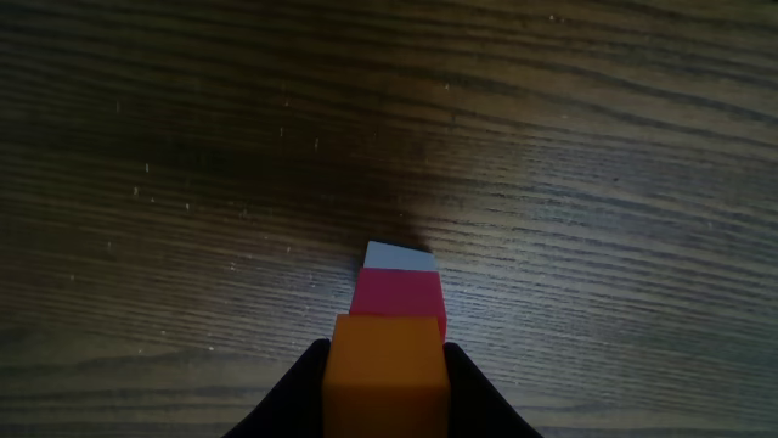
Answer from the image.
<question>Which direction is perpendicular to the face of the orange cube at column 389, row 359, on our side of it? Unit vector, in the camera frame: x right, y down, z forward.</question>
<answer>[-0.01, -0.93, -0.37]</answer>
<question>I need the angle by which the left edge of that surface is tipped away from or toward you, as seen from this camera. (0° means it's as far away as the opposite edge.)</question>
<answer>0°.</answer>
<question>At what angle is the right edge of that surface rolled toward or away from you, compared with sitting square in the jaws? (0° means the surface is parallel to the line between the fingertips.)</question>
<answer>0°.</answer>
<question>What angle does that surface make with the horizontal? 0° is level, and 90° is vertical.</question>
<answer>85°.</answer>
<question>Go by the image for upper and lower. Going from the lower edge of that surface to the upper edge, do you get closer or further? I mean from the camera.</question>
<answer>Further.</answer>
